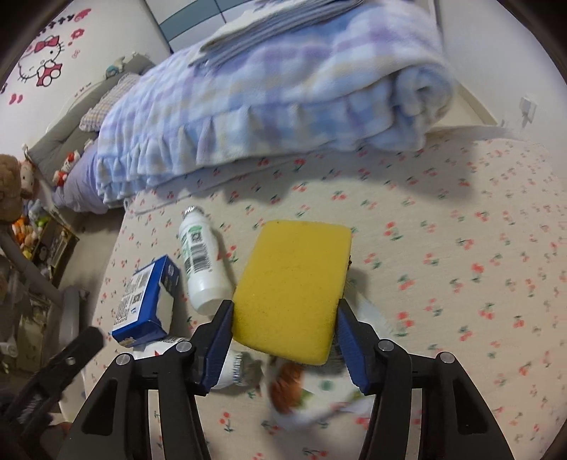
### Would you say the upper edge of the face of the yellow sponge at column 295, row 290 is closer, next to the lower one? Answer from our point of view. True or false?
false

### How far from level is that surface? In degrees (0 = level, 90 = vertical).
7°

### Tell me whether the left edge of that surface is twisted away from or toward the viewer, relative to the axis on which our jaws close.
away

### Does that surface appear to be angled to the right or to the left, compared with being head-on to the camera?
left

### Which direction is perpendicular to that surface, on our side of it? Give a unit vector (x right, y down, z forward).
x=-0.18, y=-0.61, z=-0.77

